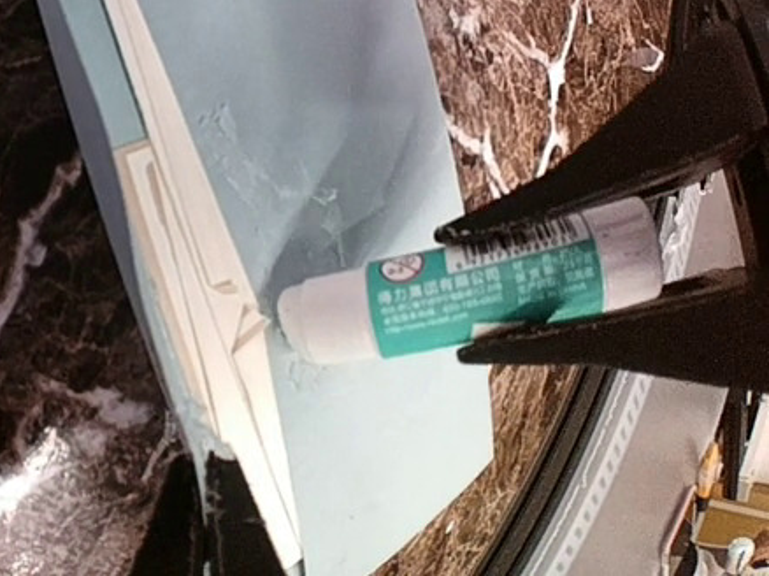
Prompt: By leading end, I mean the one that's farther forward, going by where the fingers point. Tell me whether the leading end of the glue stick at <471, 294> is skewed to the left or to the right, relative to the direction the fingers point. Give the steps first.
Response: Ends: left <281, 331>; right <658, 243>
Axis, right to left (right, down, forward): (-0.96, 0.19, 0.18)
Fingers: (-0.26, -0.59, 0.76)
Result: left

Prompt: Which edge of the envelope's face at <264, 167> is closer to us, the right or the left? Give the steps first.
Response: Normal (right, down, forward): (0.75, 0.14, -0.65)
Result: left

